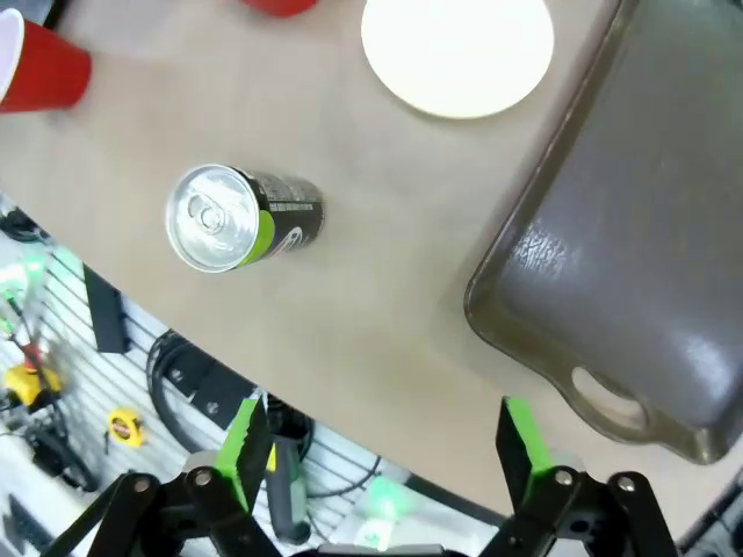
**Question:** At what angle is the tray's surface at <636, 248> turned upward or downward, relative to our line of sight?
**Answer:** downward by 6 degrees

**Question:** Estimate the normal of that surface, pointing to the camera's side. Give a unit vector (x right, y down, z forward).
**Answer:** (-0.17, 0.17, -0.97)

